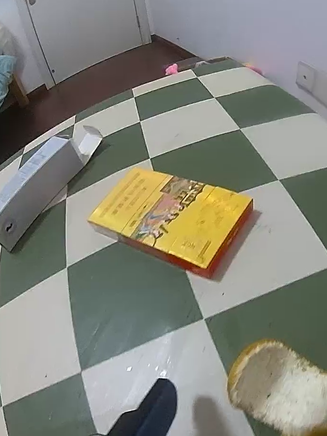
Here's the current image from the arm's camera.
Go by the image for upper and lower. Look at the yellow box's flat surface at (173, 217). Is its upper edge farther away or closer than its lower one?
Farther away.

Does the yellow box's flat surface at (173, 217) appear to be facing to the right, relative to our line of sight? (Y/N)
N

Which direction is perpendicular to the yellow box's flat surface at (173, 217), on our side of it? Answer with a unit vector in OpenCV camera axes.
x=-0.30, y=-0.62, z=-0.72

